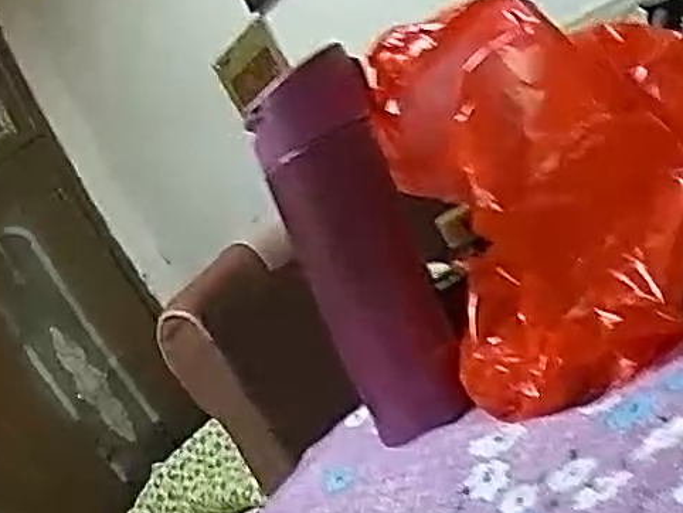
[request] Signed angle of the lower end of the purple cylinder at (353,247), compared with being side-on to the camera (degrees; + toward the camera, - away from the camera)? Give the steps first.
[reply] Ends: lower (430,431); upper (289,62)
Axis, upper to lower (right, down, forward): (0.41, 0.91, 0.00)
Result: 0
